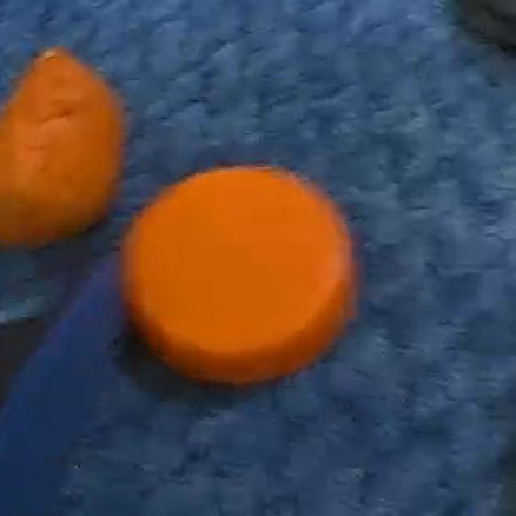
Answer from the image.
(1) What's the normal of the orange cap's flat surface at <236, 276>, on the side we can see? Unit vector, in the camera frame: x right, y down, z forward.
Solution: (-0.07, -0.40, -0.91)
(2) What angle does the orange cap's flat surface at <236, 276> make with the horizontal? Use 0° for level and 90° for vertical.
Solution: 2 deg
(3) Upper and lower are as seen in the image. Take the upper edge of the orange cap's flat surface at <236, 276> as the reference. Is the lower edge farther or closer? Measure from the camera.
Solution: closer
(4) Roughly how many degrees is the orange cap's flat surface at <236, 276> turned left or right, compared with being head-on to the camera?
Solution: 6 deg left
